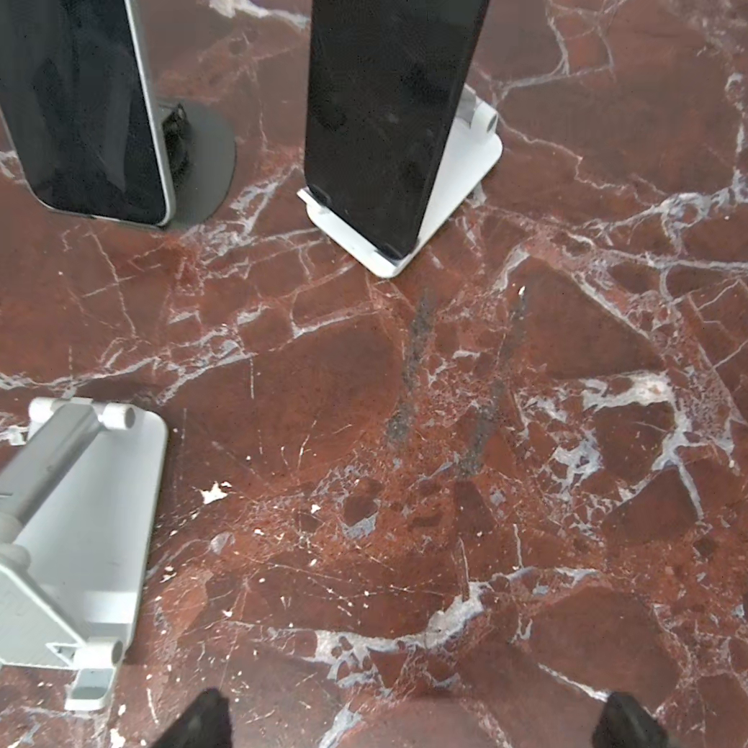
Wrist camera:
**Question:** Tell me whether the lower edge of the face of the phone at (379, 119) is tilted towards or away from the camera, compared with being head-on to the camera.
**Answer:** away

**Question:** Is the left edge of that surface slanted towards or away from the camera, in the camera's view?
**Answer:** away

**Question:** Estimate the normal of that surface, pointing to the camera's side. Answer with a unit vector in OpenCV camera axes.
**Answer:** x=-0.60, y=0.60, z=-0.52

